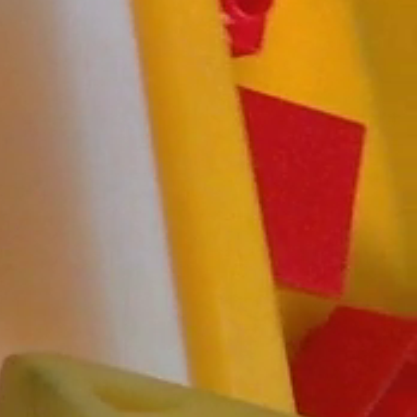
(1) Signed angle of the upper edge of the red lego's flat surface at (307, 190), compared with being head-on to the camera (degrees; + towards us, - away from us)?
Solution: -2
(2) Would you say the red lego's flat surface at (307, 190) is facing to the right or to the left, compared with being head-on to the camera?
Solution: to the right
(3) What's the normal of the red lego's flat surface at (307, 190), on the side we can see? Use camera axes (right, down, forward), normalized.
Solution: [0.63, 0.00, -0.77]
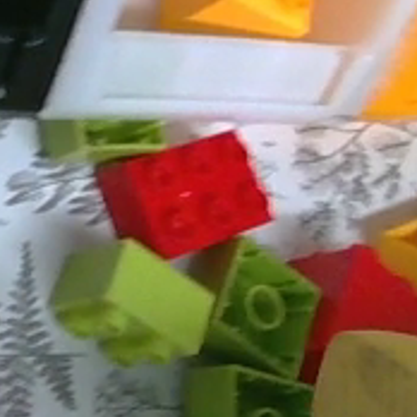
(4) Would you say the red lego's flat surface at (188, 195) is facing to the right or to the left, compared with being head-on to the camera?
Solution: to the right
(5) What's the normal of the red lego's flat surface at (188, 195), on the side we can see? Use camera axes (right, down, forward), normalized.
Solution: [0.58, -0.19, -0.79]
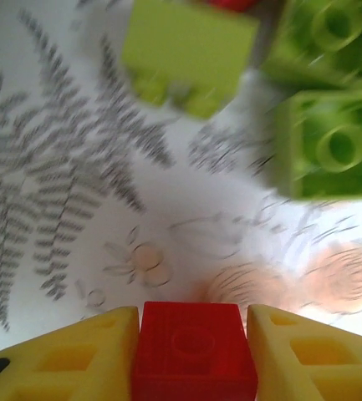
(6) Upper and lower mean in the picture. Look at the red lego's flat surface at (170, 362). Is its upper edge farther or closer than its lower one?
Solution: farther
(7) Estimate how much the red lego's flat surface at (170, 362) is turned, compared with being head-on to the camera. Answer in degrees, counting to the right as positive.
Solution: 3
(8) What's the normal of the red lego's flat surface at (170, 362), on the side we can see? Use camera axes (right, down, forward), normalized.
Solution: [0.06, -0.89, -0.45]
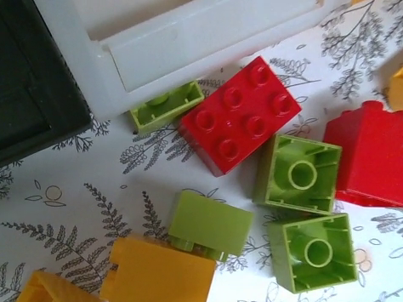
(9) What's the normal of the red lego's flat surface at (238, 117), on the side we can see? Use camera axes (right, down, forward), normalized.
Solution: [0.15, -0.11, -0.98]
